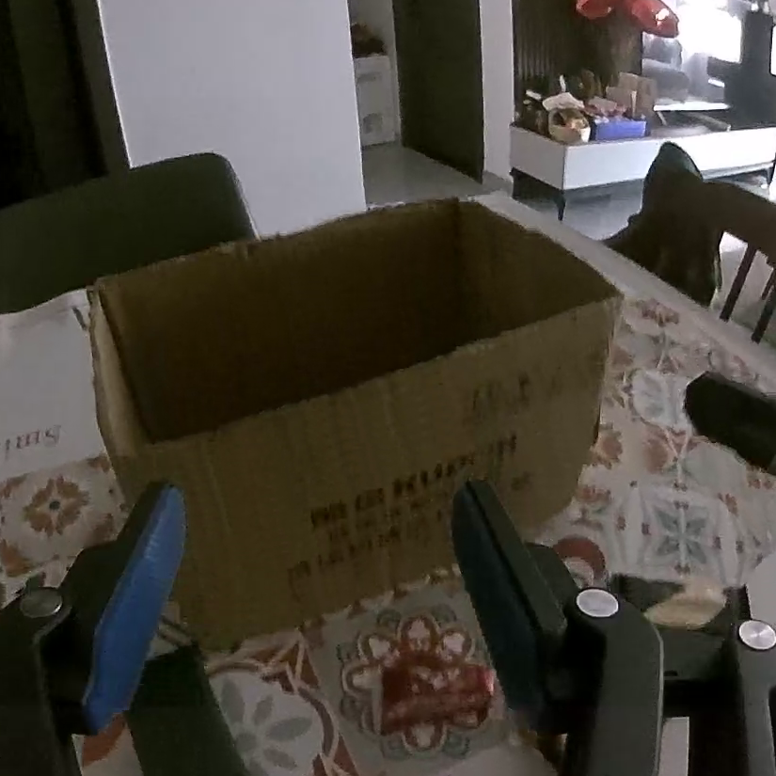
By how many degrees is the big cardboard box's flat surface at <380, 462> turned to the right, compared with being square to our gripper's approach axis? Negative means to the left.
21
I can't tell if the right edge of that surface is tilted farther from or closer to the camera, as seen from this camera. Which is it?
farther from the camera
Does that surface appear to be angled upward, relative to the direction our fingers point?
nope
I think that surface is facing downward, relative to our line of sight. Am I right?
yep
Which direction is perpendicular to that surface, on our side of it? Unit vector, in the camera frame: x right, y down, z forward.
x=0.43, y=0.57, z=-0.70
